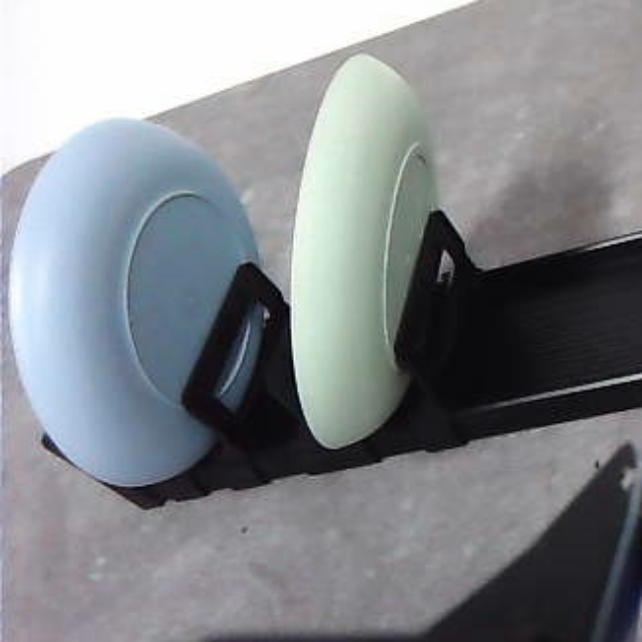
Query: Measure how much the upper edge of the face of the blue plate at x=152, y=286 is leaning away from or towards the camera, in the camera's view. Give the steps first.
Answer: Normal (right, down, forward): [0.88, -0.01, -0.47]
Result: 2 degrees away
